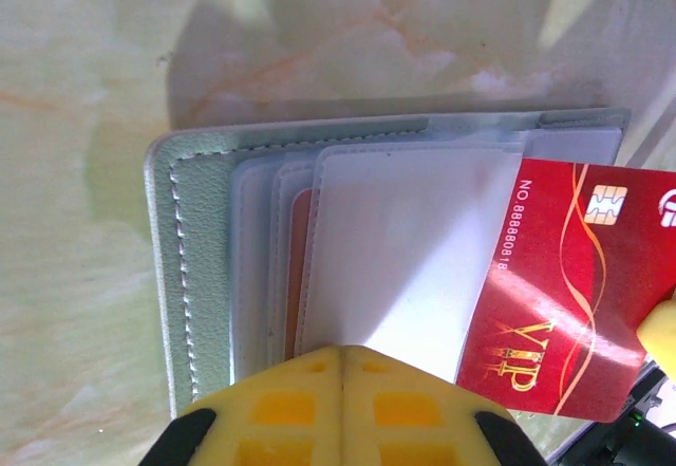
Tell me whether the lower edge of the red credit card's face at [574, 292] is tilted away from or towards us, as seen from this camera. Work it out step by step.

Normal (right, down, forward): x=-0.05, y=0.37, z=-0.93
Result: Away from us.

